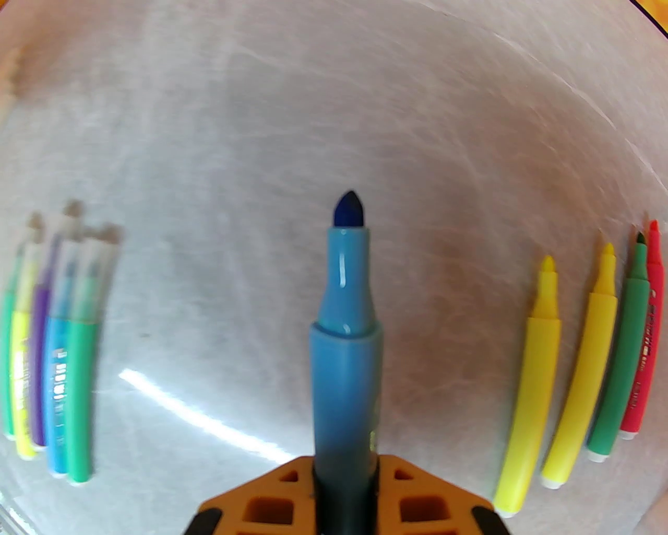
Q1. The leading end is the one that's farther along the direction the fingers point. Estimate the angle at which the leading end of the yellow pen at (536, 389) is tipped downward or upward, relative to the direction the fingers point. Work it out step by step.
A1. Ends: upper (546, 255); lower (503, 517)
Axis, lower to upper (right, down, forward): [0.06, -1.00, 0.06]
Fingers: [0.01, -0.41, 0.91]
Result: Upward by 62°.

